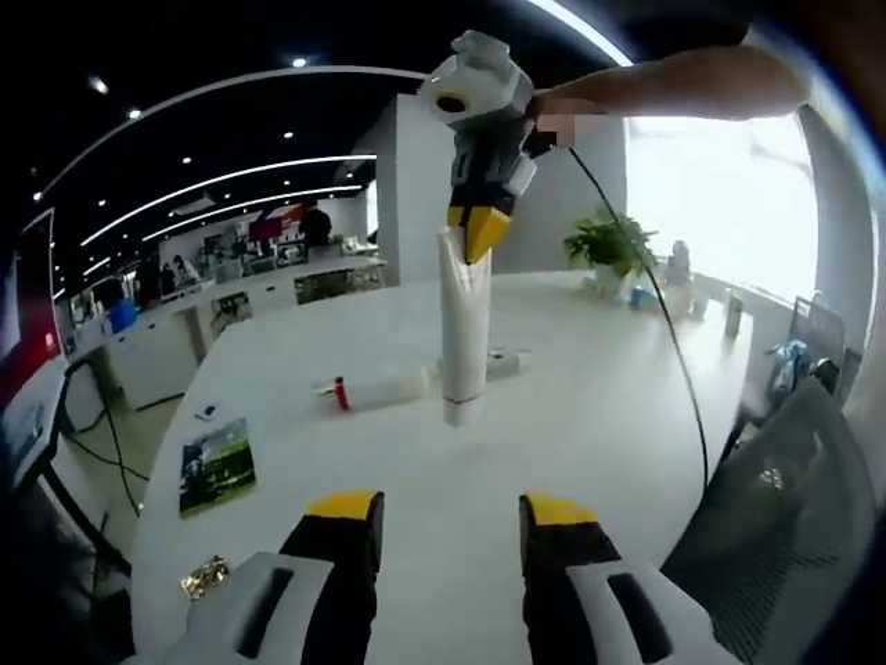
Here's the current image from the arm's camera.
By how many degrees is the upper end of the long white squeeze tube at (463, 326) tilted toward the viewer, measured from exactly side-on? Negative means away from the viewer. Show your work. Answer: Ends: upper (461, 227); lower (464, 425)
Axis, lower to upper (right, down, forward): (-0.04, -0.94, -0.33)
Result: 20
